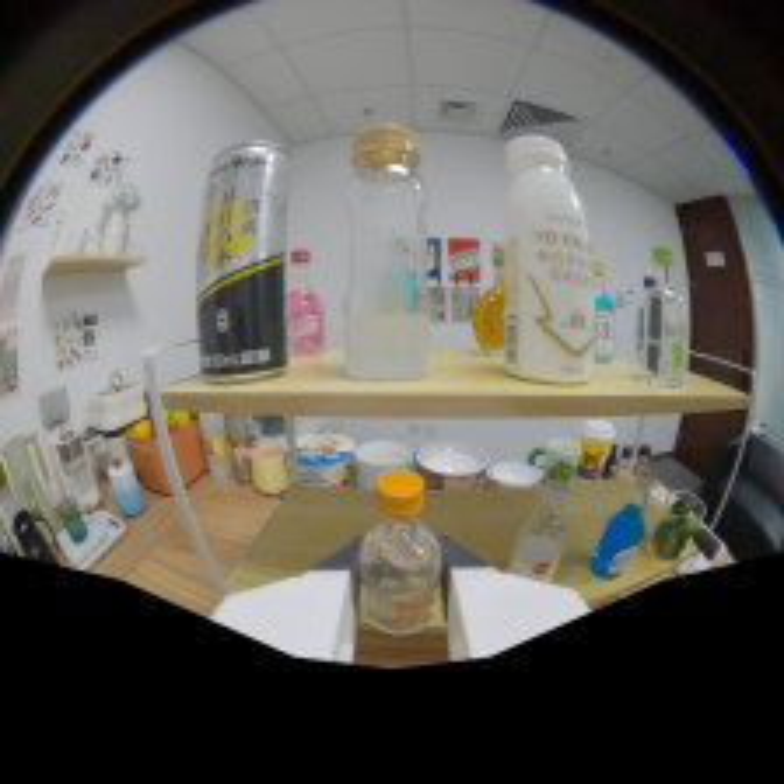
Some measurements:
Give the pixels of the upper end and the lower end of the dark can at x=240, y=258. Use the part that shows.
x=257, y=141 and x=242, y=380
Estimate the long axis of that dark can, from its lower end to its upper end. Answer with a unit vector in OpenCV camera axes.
[0.01, -0.97, -0.23]
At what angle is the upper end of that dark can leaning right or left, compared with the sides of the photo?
4 degrees right
